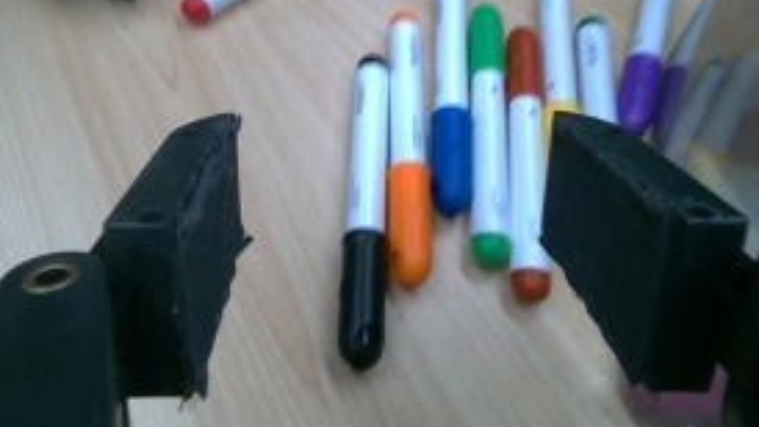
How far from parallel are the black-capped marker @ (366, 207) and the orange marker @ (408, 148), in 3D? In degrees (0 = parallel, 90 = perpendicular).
1 degree

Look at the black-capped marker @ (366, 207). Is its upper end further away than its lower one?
yes

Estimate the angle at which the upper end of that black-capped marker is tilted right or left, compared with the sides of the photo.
right by 2 degrees

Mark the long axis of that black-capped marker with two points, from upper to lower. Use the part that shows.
(371, 56) and (361, 370)

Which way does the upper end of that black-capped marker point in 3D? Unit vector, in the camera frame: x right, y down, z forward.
[0.02, -0.88, 0.47]

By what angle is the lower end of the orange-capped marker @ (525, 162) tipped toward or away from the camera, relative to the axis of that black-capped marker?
toward by 1 degree

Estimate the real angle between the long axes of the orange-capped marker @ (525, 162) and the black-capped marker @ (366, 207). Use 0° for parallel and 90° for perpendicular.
7 degrees

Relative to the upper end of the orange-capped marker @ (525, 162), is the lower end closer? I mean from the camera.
yes

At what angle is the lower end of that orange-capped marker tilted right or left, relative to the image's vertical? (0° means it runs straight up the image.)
right by 1 degree

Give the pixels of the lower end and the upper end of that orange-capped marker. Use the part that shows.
(527, 303) and (523, 26)

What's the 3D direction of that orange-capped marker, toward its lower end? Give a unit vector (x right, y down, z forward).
[-0.14, 0.88, -0.46]

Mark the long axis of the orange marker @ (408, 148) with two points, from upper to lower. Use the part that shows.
(405, 12) and (411, 287)

